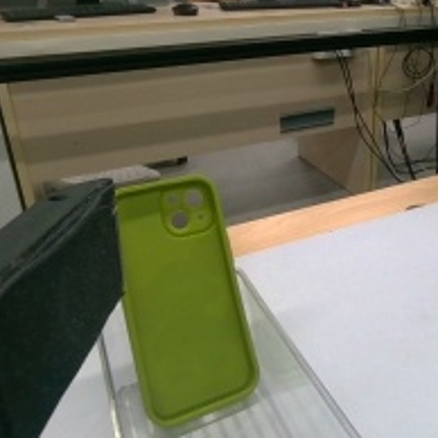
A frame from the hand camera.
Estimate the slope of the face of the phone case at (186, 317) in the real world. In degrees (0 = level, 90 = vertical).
59 degrees
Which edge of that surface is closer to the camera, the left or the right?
the left edge
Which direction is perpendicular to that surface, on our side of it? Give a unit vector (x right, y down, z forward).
(0.20, -0.08, -0.98)
